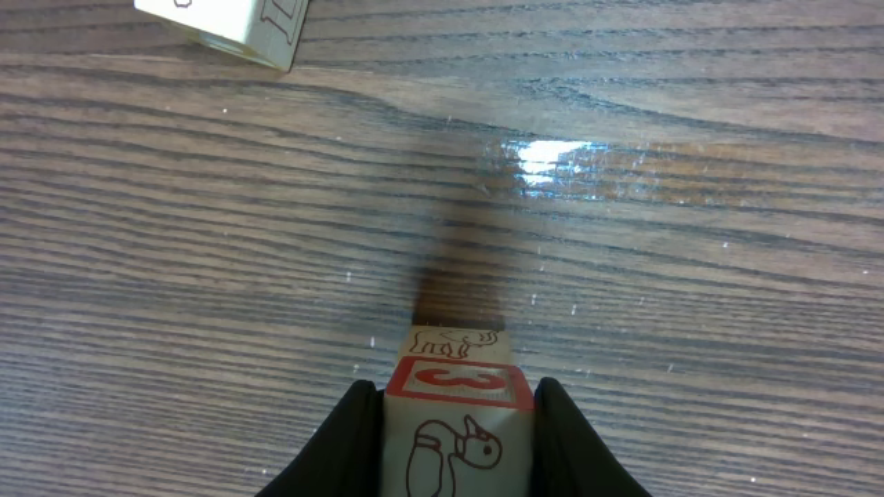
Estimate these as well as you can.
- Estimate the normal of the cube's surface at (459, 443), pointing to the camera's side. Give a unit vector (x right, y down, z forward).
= [-0.06, -0.08, -1.00]
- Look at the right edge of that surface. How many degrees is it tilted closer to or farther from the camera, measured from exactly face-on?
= 1 degree closer to the camera
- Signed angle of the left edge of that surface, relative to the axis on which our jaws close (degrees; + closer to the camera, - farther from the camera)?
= -3
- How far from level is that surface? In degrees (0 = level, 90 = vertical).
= 11 degrees
